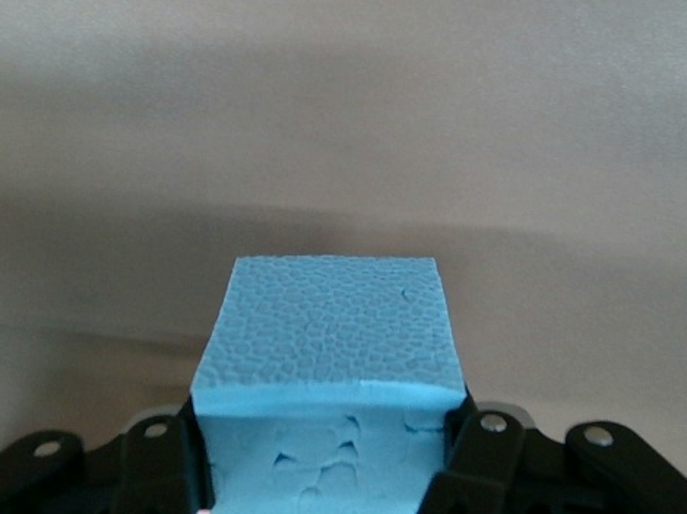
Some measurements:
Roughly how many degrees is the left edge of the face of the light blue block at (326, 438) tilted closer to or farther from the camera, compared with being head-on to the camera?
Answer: Farther from the camera by 2 degrees.
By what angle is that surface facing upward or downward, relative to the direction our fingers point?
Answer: Downward by 3 degrees.
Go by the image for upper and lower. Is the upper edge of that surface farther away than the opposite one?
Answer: Nope.
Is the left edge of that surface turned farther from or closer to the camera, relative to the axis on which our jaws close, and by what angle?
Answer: Closer to the camera by 2 degrees.
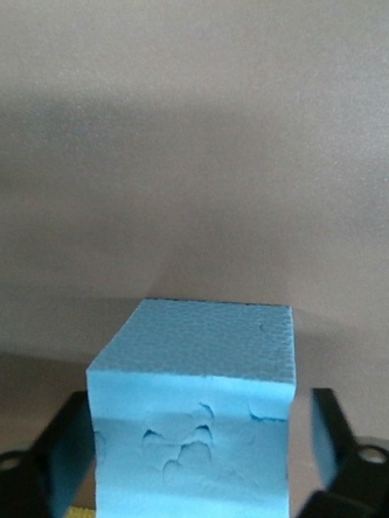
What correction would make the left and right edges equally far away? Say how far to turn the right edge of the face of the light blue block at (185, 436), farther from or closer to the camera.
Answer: Turn it farther from the camera by 13 degrees.
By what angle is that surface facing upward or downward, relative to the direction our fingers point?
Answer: Downward by 3 degrees.
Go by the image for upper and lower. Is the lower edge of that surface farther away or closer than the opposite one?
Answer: Farther away.
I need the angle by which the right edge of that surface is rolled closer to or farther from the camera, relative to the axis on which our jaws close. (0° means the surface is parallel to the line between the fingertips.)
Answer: Closer to the camera by 6 degrees.
